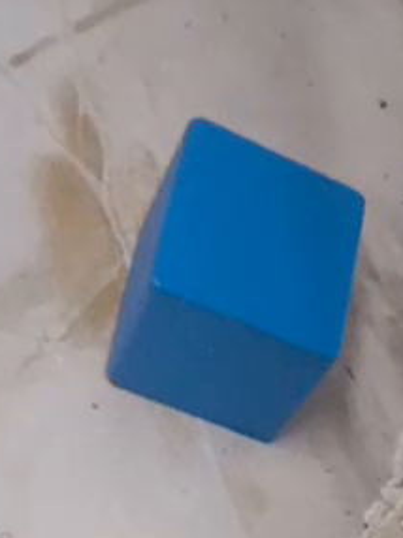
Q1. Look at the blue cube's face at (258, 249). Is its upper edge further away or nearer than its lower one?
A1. Further away.

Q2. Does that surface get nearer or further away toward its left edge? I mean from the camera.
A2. Nearer.

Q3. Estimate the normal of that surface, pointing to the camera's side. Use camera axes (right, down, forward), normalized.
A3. (0.27, -0.48, -0.84)

